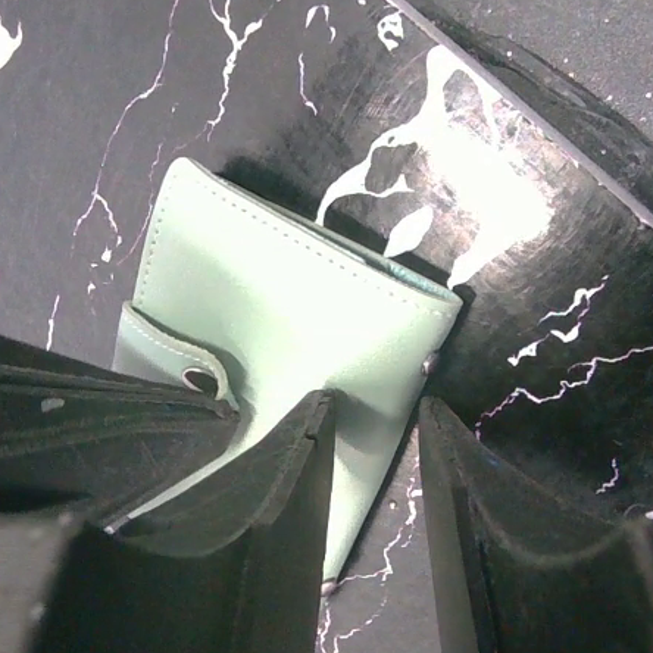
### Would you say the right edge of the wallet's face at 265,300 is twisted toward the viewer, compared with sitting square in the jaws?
yes

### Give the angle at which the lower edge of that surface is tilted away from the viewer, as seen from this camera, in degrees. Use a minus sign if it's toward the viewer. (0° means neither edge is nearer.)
17

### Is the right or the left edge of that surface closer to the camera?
the right edge

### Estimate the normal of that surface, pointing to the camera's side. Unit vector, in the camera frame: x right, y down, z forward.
x=-0.47, y=0.28, z=-0.84

